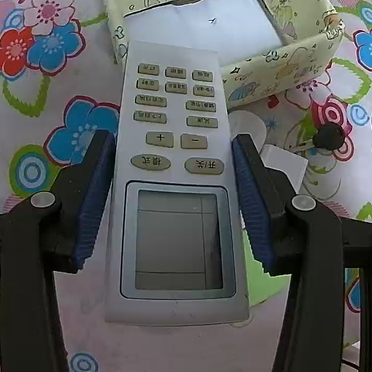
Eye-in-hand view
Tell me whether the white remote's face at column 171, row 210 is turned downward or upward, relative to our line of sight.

Up

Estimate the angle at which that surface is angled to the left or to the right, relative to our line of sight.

12 degrees right

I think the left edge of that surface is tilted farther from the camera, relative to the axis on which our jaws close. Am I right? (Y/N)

N

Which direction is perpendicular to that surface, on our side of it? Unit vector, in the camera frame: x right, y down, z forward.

(0.23, -0.34, -0.91)

